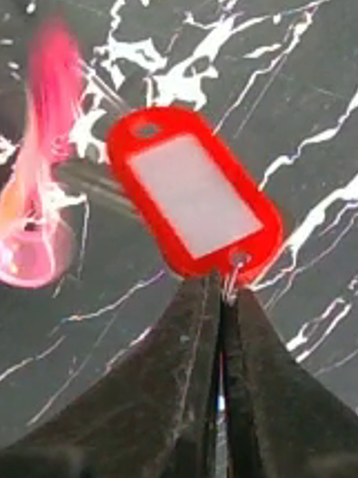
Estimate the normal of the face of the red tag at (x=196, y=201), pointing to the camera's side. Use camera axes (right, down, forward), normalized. x=-0.13, y=-0.58, z=-0.80
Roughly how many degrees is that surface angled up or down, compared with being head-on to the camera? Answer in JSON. {"direction": "up", "degrees": 38}
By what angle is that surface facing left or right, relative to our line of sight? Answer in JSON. {"direction": "left", "degrees": 8}
